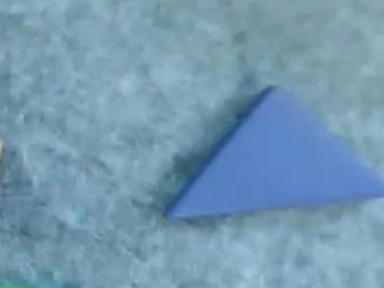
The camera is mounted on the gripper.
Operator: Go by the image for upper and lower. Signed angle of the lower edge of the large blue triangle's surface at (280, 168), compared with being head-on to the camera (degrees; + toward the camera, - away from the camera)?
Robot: 4
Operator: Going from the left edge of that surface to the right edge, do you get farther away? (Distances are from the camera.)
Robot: yes
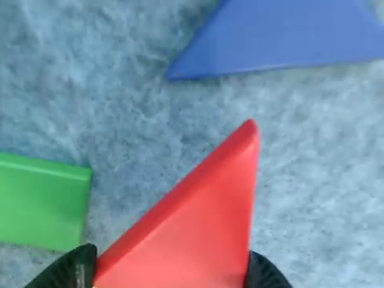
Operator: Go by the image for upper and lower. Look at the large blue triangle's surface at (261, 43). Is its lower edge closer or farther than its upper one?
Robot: farther
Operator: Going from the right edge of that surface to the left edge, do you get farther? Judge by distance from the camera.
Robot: no
